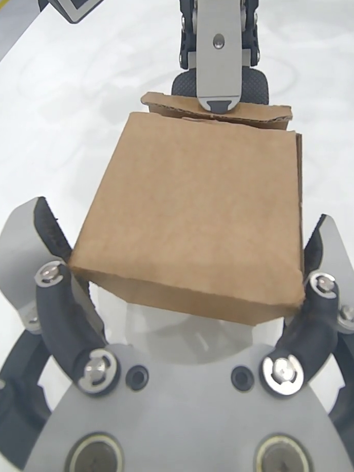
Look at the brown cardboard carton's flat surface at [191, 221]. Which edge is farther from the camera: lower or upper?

Upper.

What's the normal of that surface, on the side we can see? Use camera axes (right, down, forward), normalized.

[-0.07, -0.40, -0.91]

